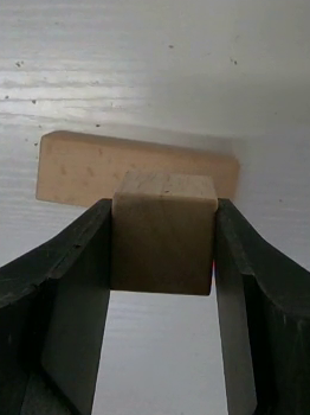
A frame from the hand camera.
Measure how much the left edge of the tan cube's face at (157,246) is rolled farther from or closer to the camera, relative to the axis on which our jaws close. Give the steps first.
Normal (right, down, forward): [-0.04, 0.34, -0.94]
Line between the fingertips: [1.00, 0.01, -0.06]
Result: Closer to the camera by 2°.
